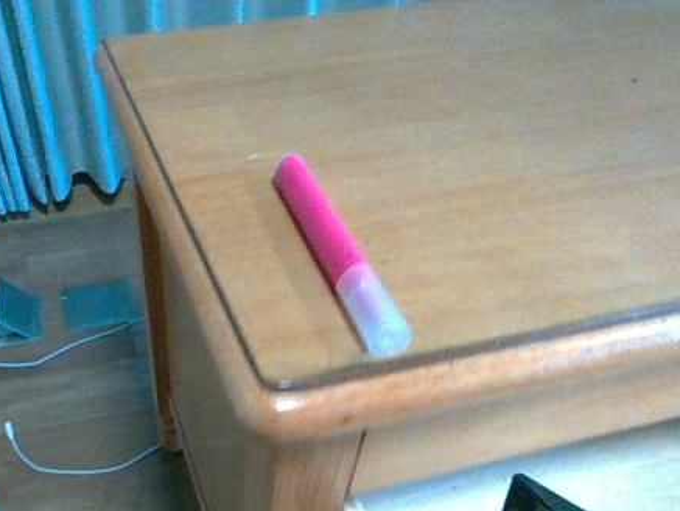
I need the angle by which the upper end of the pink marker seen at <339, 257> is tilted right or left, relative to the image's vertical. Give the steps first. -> Ends: upper <280, 159>; lower <397, 353>
Result: Left by 31 deg.
